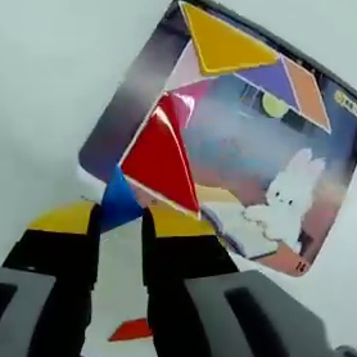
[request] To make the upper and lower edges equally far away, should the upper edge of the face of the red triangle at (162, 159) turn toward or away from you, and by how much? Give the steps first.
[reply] Normal (right, down, forward): x=0.10, y=0.07, z=-0.99
Result: 0 degrees
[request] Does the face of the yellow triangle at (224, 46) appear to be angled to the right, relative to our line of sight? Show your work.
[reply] Normal (right, down, forward): x=0.09, y=0.08, z=-0.99
Result: Yes
